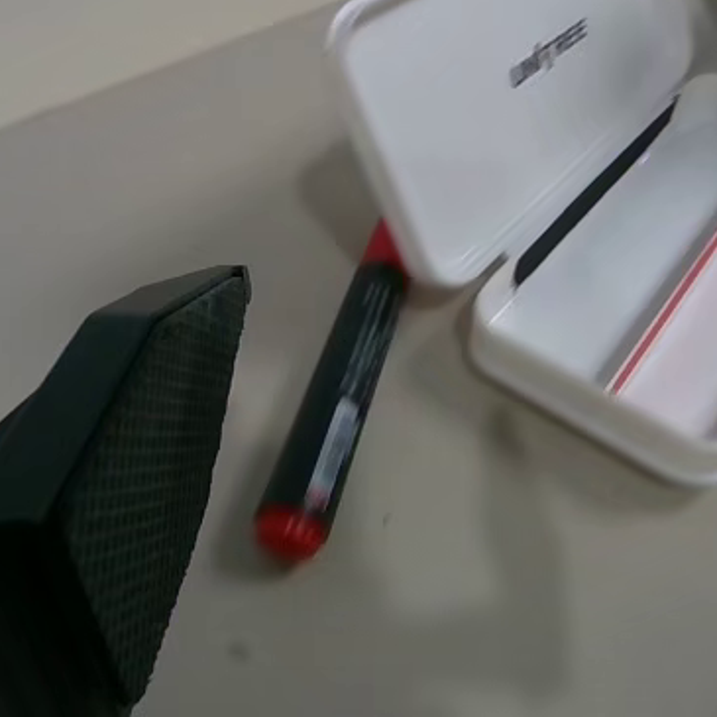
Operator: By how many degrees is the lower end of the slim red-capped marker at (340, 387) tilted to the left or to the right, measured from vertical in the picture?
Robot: 20° to the left
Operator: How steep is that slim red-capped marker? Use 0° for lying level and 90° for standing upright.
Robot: 4°
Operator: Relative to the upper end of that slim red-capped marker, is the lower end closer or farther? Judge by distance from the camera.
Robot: closer
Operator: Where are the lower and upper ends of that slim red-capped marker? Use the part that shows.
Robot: (278, 559) and (398, 228)
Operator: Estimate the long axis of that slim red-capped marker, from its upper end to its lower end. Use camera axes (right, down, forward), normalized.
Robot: [-0.26, 0.74, -0.62]
